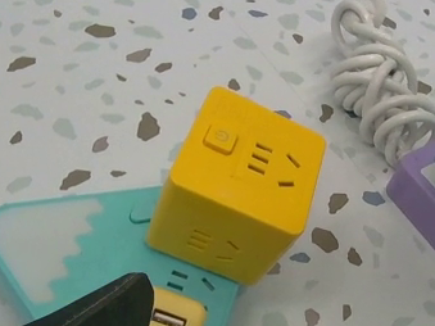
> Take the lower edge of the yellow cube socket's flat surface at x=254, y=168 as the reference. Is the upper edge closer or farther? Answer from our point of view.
Farther
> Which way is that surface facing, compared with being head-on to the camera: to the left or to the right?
Right
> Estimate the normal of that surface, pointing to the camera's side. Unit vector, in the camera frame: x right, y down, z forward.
[0.26, -0.53, -0.80]
